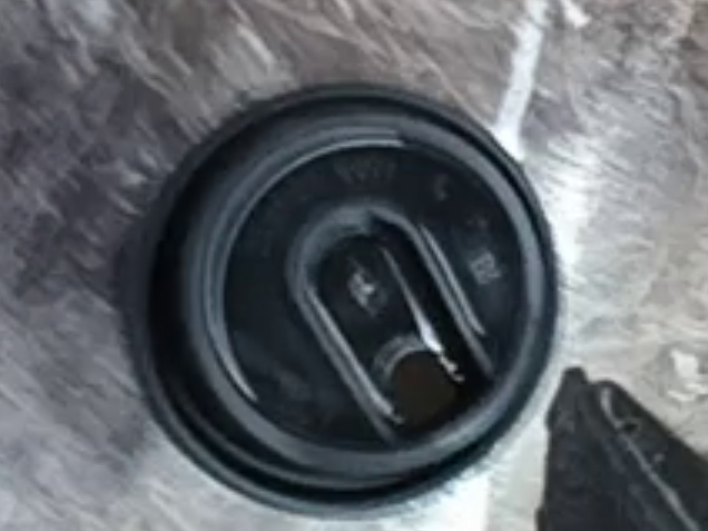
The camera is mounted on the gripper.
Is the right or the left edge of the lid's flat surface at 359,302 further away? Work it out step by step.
Normal (right, down, forward): (0.30, -0.02, -0.96)
Result: right

